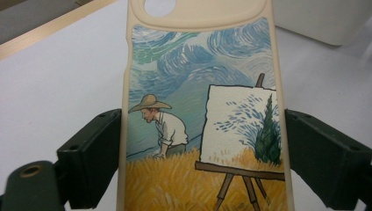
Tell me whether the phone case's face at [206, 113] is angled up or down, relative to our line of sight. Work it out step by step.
Normal (right, down, forward): (-0.02, -0.22, -0.98)
Result: Up
